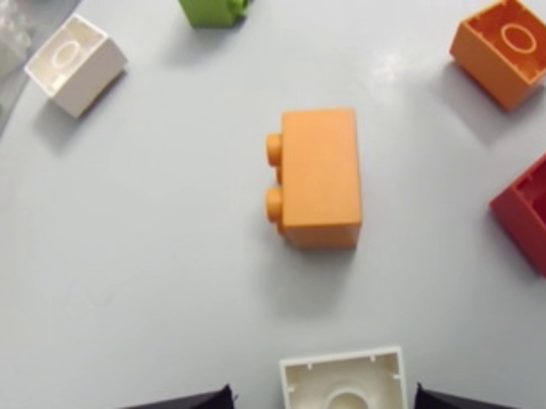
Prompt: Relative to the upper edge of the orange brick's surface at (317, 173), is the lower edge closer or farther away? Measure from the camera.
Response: Closer

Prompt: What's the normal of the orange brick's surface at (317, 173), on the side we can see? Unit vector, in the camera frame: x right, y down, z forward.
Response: (-0.15, -0.27, -0.95)

